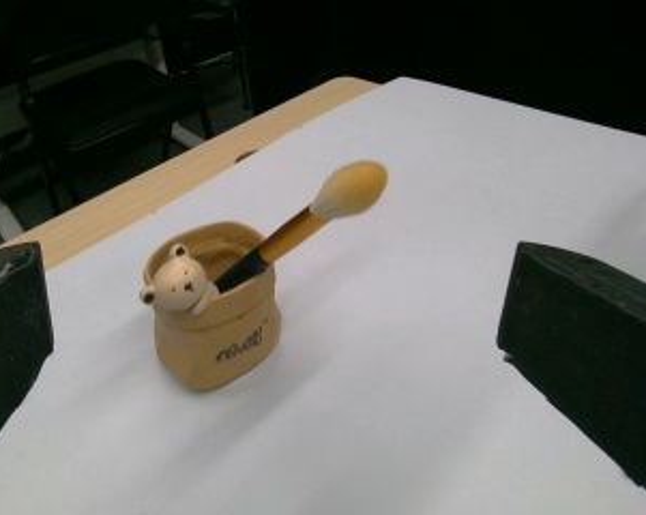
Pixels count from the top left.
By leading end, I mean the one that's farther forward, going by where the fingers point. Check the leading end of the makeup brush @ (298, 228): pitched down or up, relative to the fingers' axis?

down

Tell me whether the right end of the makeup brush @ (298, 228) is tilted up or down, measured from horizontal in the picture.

up

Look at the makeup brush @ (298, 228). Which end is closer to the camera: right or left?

right

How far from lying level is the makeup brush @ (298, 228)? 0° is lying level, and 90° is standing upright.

50 deg

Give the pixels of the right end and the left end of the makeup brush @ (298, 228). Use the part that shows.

(382, 165) and (218, 289)

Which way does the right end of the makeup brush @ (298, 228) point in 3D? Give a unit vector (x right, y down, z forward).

[0.62, -0.39, -0.68]

